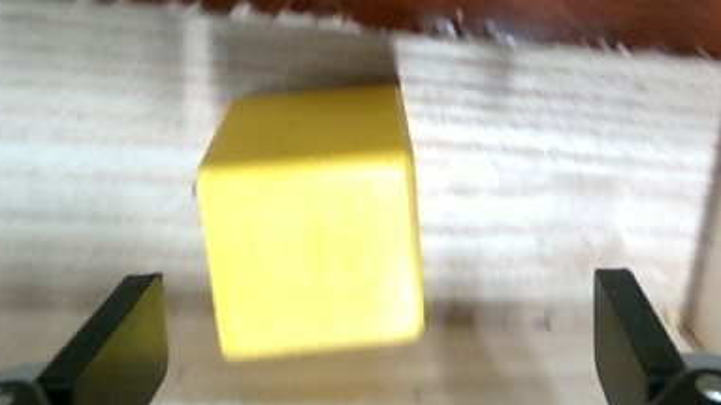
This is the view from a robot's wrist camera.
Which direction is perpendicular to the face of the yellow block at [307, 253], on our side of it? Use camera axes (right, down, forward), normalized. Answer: (-0.01, 0.40, -0.92)
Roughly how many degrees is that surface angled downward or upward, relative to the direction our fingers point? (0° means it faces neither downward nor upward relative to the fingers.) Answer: Down by 3°.
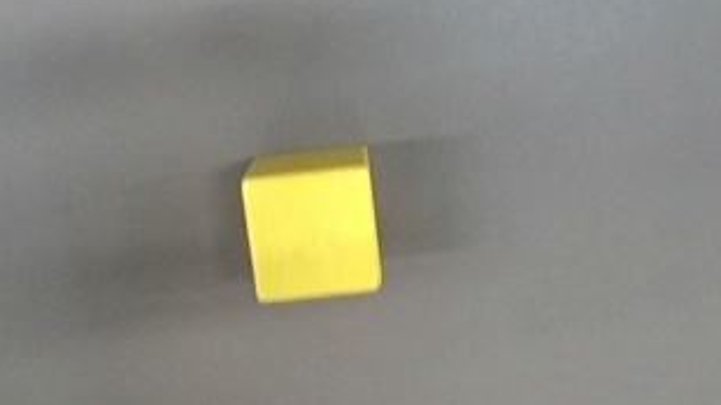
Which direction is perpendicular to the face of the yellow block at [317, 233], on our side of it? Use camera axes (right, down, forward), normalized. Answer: (-0.02, 0.24, -0.97)
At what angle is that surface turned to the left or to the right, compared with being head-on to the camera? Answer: Left by 4°.
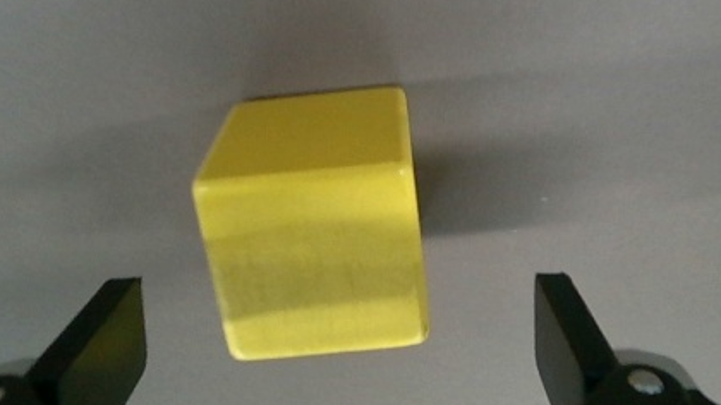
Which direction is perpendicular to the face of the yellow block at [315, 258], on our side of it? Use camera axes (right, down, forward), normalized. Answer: (-0.04, 0.49, -0.87)
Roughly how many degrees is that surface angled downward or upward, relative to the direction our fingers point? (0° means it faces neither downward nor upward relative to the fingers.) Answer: Down by 10°.
